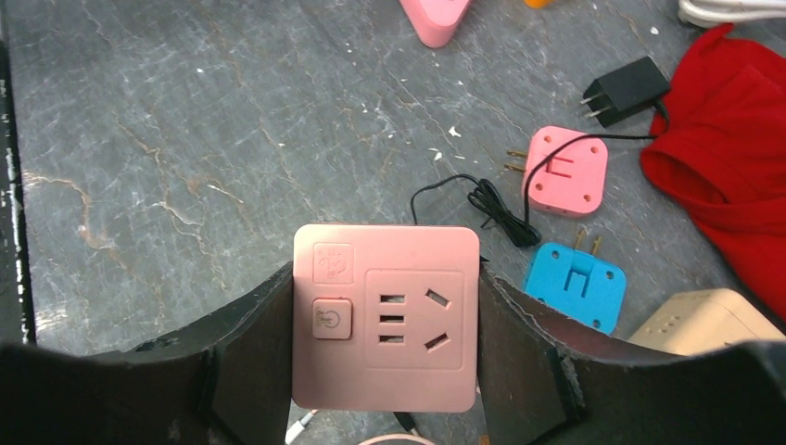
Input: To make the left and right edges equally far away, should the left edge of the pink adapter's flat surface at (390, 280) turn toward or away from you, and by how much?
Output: 0 degrees.
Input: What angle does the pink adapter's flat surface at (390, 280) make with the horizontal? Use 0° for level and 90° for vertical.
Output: 9 degrees.
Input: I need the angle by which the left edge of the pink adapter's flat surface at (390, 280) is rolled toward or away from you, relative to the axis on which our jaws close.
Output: 0 degrees.
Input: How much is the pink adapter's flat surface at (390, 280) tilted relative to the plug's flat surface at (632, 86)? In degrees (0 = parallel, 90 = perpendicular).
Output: 9 degrees.
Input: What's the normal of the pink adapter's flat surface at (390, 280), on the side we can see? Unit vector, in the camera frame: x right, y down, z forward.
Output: x=0.00, y=-0.10, z=-1.00
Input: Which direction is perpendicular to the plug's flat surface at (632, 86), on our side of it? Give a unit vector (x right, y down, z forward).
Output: x=-0.02, y=-0.26, z=-0.97
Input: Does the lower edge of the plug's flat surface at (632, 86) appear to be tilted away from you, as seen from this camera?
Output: No.
